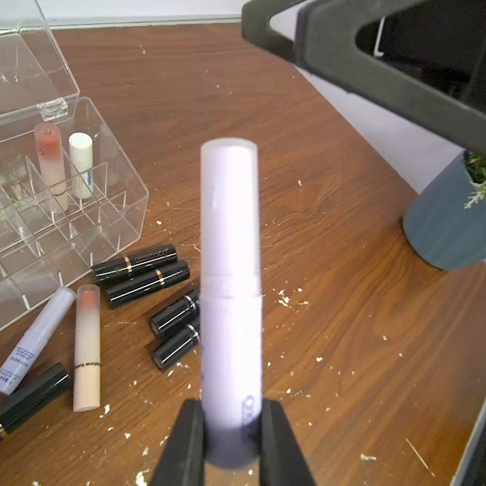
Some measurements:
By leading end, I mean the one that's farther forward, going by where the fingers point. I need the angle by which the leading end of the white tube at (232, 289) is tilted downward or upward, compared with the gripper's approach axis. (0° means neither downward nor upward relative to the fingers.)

up by 60 deg

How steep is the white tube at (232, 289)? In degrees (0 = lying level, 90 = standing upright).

29 deg

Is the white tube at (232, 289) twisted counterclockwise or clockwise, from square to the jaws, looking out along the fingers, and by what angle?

0 deg

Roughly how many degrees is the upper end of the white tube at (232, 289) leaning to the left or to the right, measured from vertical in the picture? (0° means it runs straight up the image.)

left by 1 deg

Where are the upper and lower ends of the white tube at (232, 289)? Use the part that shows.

(230, 138) and (233, 468)

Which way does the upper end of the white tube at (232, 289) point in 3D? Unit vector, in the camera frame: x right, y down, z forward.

(-0.01, -1.00, 0.01)

